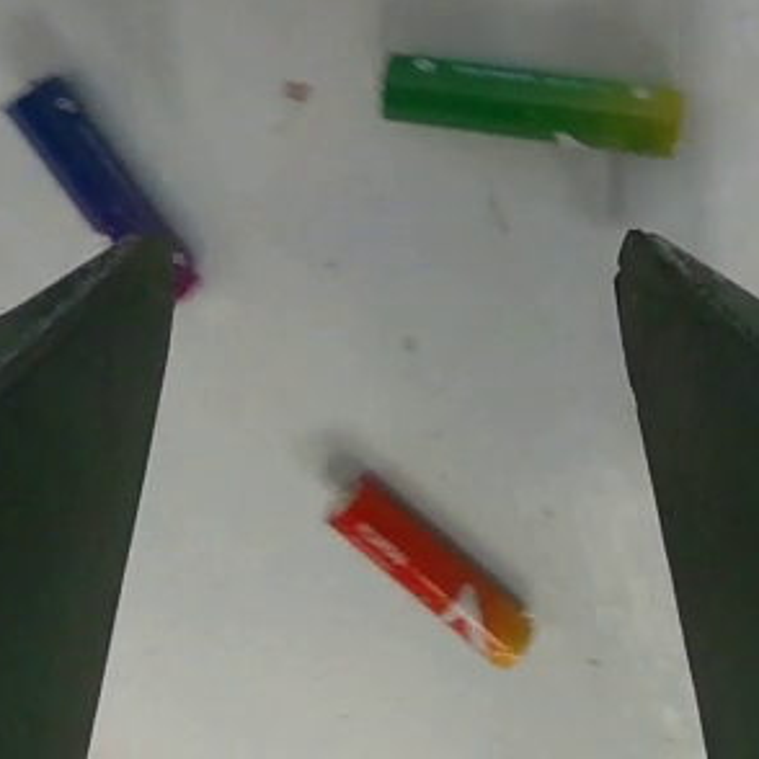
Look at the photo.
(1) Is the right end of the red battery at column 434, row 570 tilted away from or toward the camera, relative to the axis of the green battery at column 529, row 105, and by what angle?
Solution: away by 26 degrees
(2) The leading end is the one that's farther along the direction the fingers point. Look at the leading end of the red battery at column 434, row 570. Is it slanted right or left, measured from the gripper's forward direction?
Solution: left
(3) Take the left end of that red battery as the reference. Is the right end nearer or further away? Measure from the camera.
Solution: further away
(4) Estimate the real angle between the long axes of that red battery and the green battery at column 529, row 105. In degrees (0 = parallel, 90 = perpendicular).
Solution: 37 degrees
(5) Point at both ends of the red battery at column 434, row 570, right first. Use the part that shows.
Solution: column 525, row 650 and column 347, row 495
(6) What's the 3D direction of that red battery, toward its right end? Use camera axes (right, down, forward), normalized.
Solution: (0.74, 0.64, 0.21)
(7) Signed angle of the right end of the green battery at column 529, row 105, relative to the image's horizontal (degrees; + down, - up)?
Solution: 7
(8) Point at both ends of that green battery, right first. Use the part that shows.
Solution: column 681, row 125 and column 383, row 85
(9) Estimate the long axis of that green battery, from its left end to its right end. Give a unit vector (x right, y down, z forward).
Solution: (0.97, 0.18, -0.18)
